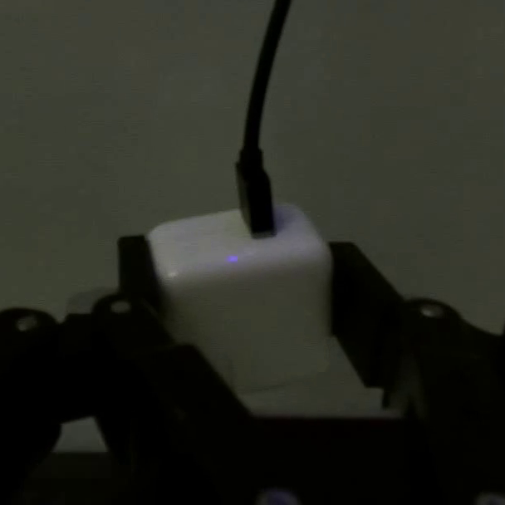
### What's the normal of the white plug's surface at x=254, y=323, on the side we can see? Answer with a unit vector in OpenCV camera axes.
x=0.28, y=0.42, z=-0.86

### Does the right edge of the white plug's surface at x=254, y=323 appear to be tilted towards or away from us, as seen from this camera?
Away.

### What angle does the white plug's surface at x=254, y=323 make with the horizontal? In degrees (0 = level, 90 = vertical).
18 deg.

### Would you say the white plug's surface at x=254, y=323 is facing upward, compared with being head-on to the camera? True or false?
False.

